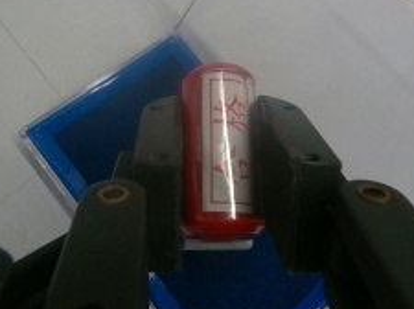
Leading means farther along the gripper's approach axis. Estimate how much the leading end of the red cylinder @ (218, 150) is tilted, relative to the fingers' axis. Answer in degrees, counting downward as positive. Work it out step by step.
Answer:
Ends: upper (220, 63); lower (215, 242)
Axis, lower to upper (right, down, forward): (0.03, -0.97, 0.26)
Fingers: (-0.06, -0.42, 0.91)
Result: -51
